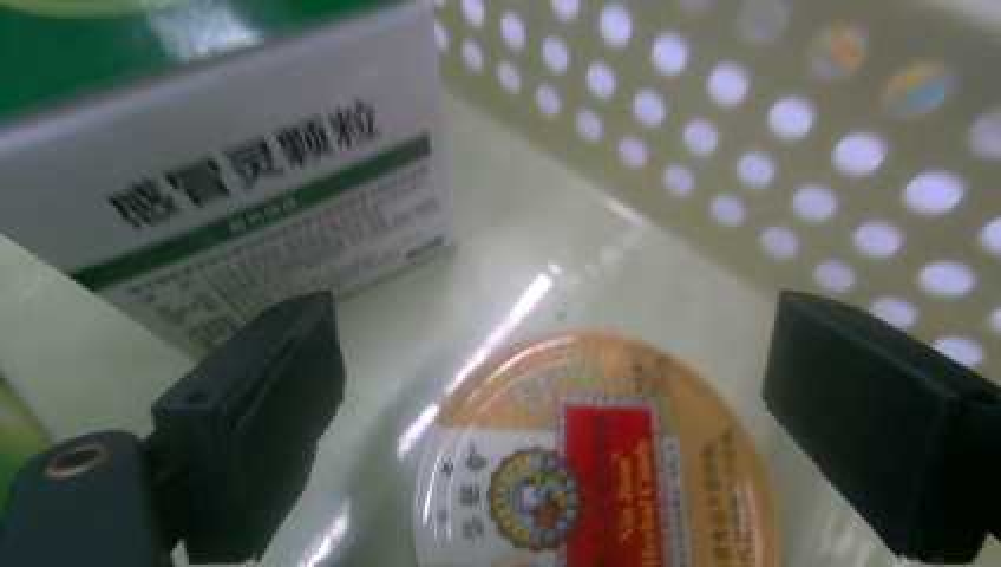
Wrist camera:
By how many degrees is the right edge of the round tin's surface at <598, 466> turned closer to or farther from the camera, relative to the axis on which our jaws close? Closer by 1 degree
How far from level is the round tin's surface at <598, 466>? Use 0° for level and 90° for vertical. 3 degrees
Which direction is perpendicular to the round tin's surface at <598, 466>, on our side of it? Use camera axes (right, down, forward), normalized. (-0.01, -0.43, -0.90)
